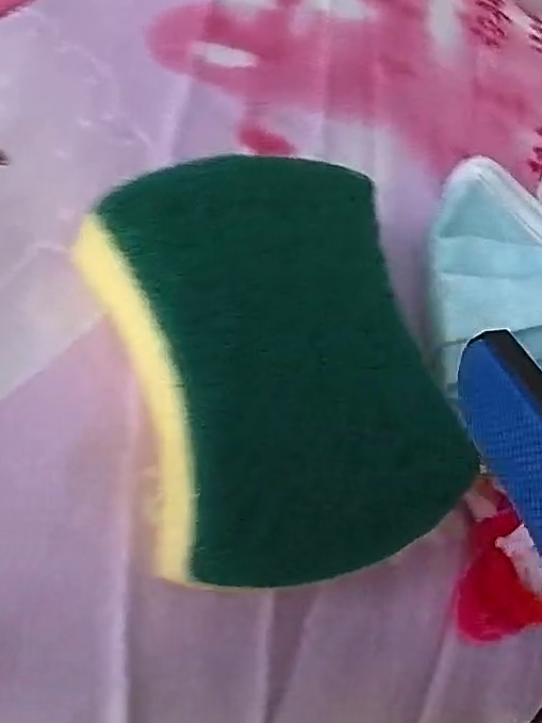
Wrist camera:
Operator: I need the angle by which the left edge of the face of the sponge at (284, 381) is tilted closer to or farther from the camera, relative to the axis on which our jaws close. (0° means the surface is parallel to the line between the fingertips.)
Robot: 16° closer to the camera.
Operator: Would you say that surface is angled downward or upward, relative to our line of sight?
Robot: Upward.
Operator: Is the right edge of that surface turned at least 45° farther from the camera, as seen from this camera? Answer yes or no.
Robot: No.
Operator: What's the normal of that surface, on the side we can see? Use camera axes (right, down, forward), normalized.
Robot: x=0.41, y=-0.30, z=-0.86
